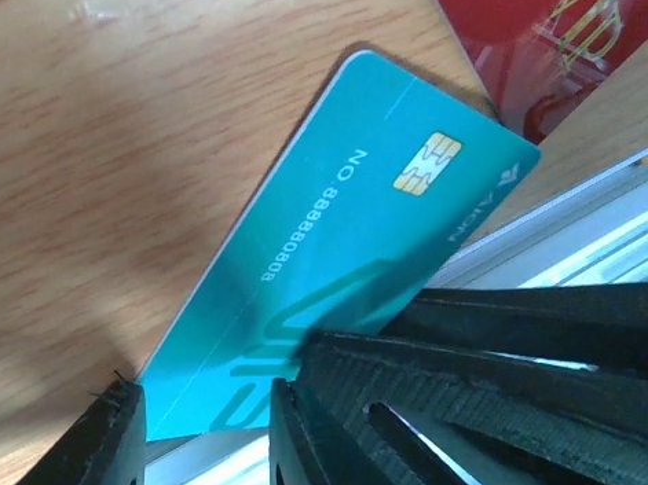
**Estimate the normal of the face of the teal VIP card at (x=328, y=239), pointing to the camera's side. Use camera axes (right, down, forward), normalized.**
x=0.51, y=0.65, z=-0.57

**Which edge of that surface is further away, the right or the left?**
the right edge

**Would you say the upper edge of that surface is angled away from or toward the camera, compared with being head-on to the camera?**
toward the camera

